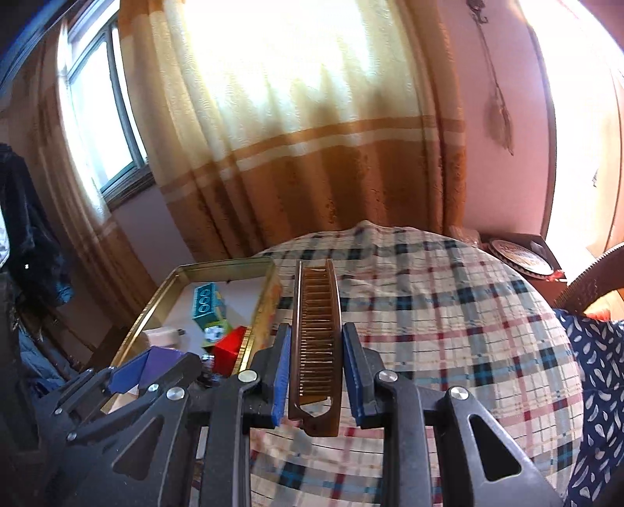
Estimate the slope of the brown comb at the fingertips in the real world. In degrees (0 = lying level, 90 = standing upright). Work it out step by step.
Ends: upper (317, 260); lower (317, 436)
Axis, lower to upper (right, down, forward): (0.01, -0.77, 0.63)
Up: (-0.28, -0.82, -0.50)
Result: 19°
